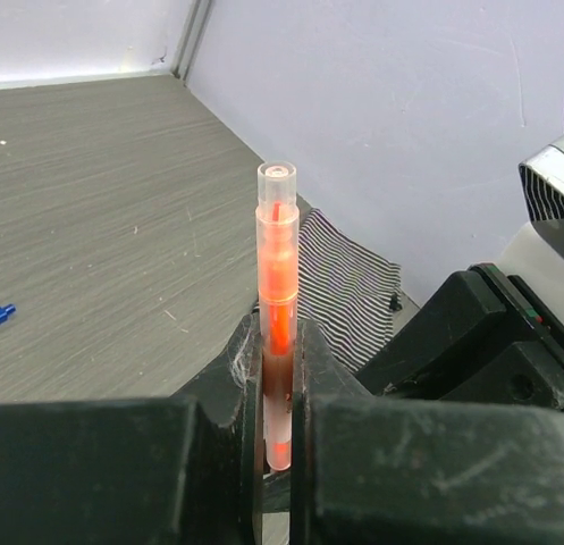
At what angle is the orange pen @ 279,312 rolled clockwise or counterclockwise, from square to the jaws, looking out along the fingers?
0 degrees.
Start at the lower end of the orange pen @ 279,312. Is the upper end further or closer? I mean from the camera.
Closer.
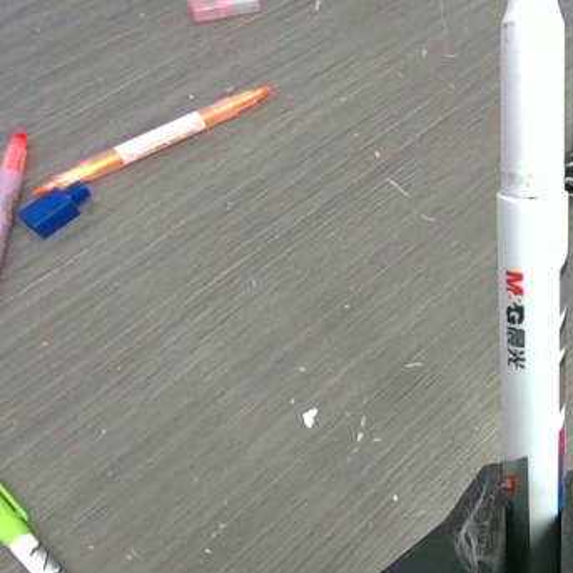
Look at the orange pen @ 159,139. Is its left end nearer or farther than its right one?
Nearer.
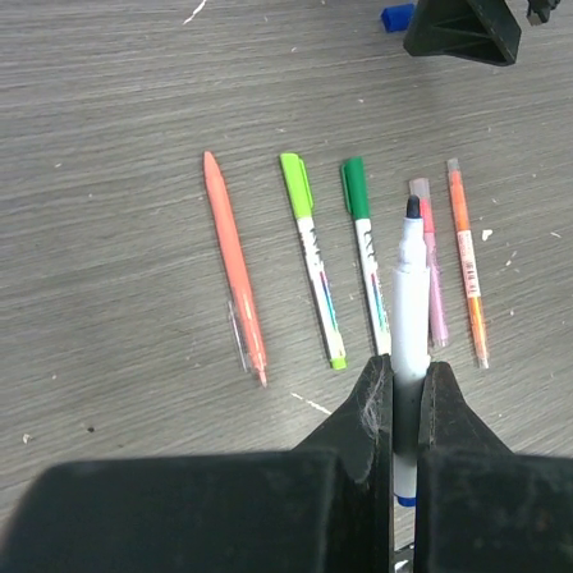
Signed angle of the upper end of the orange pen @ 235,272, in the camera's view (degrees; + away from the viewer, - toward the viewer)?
5
